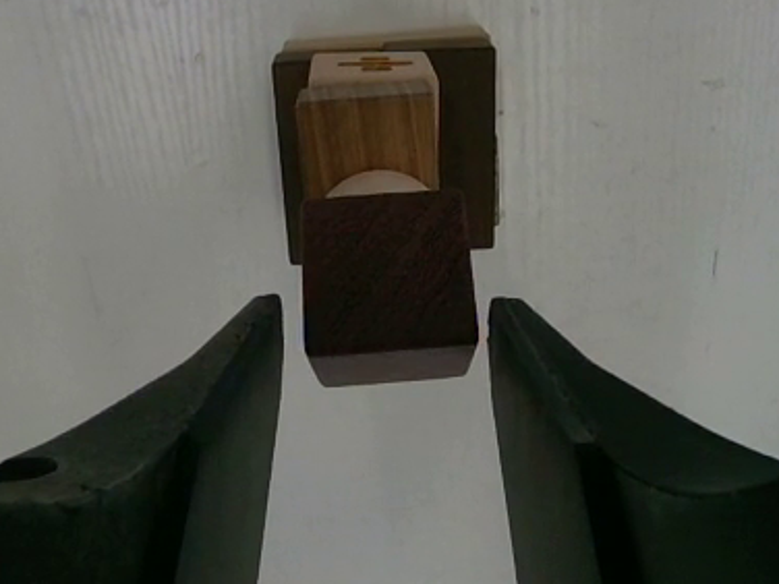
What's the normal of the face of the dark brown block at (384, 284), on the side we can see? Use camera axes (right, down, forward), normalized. x=-0.03, y=-0.29, z=-0.96
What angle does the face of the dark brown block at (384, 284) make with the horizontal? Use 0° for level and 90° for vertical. 45°.
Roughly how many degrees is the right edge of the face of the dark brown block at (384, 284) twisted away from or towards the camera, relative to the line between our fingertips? Towards by 1°.
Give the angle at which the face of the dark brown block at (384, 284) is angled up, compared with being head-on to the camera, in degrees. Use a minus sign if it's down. 17
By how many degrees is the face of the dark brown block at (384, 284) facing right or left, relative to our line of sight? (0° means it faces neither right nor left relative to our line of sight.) Left by 2°.
